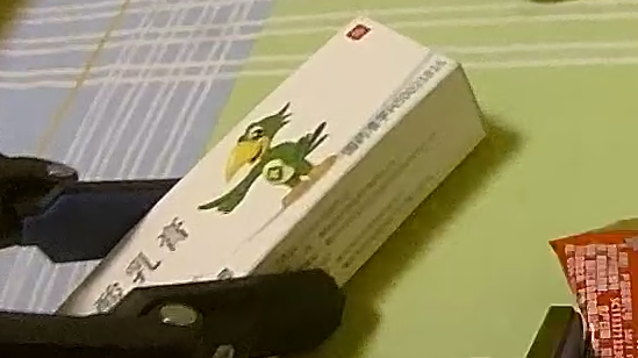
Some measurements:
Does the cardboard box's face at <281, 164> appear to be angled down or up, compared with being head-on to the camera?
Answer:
Up
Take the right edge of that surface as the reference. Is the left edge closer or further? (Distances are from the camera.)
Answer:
Further
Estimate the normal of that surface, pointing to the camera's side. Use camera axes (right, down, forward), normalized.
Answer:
[-0.39, -0.61, -0.69]
